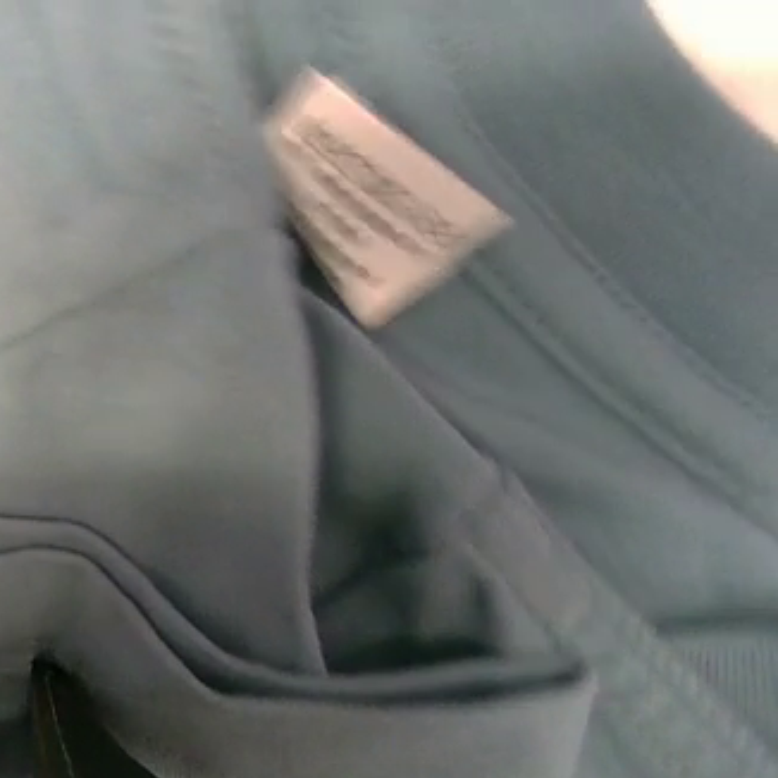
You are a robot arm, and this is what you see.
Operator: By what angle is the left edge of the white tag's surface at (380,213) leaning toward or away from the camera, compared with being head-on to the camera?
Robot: 4 degrees toward
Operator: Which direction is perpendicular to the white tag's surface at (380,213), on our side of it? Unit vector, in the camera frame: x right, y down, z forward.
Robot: [0.08, 0.15, -0.98]
